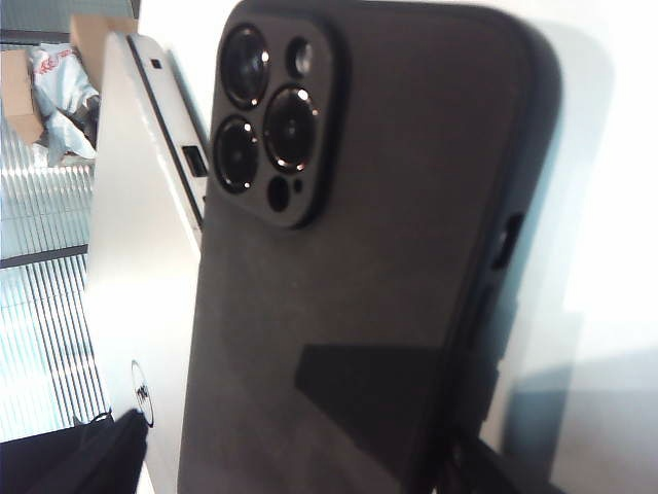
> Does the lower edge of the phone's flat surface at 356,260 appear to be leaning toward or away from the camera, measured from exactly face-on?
away from the camera
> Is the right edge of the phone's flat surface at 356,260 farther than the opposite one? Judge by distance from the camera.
nope
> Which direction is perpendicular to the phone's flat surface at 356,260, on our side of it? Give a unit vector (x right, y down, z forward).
(-0.71, 0.16, -0.69)
